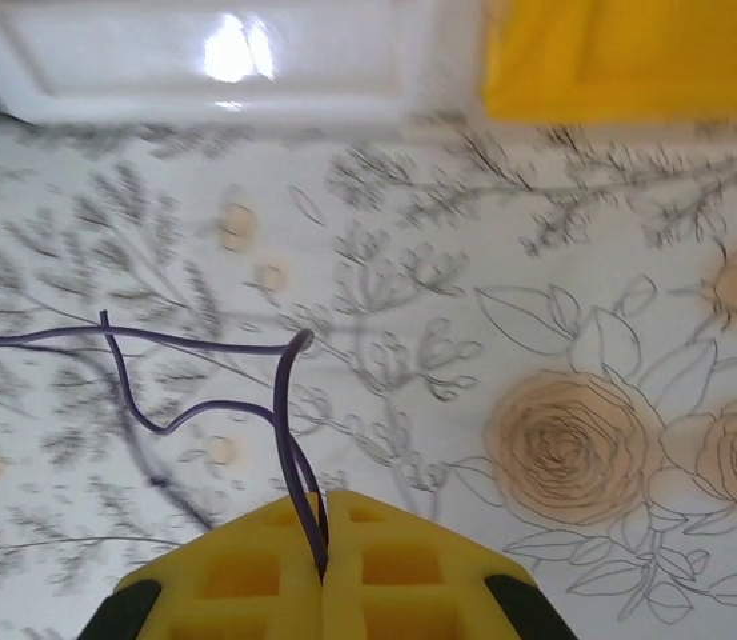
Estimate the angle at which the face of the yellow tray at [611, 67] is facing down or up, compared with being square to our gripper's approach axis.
24 deg down

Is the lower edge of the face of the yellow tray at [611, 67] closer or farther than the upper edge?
farther

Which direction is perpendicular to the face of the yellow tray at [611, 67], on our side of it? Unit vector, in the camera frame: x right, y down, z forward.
x=-0.14, y=0.74, z=-0.65

